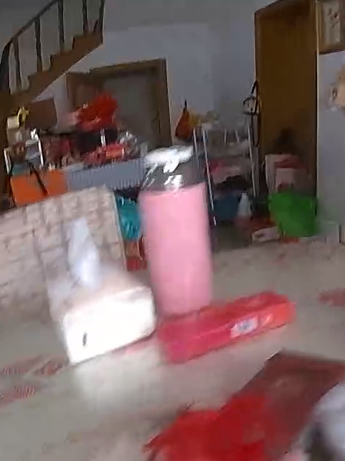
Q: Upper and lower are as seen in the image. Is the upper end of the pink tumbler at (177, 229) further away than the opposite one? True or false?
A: False
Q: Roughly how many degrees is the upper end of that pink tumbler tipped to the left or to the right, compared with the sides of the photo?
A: Left by 5°
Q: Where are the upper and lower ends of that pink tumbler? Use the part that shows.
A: (170, 146) and (186, 314)
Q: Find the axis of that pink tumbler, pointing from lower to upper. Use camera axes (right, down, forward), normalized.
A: [-0.12, -0.98, -0.14]
